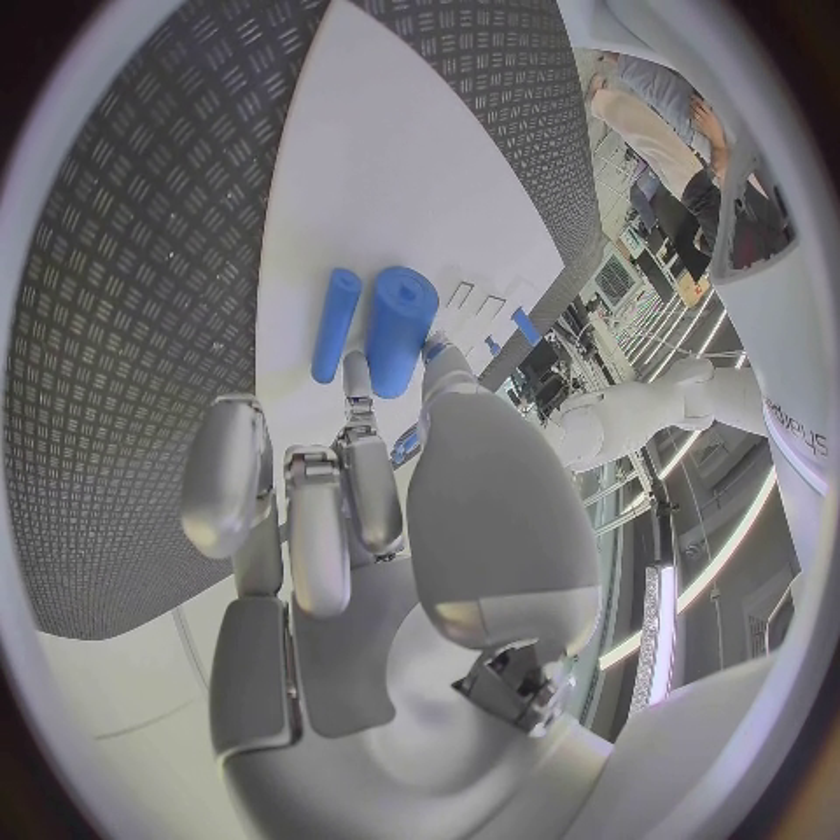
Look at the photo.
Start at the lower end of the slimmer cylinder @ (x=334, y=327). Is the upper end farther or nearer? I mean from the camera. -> nearer
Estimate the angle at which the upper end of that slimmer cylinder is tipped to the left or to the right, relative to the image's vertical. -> to the right by 14 degrees
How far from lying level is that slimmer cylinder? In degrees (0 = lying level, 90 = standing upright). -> 5 degrees
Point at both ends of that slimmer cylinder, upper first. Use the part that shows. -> (x=349, y=270) and (x=321, y=383)
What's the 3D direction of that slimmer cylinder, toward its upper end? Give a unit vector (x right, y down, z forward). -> (0.46, -0.63, -0.62)
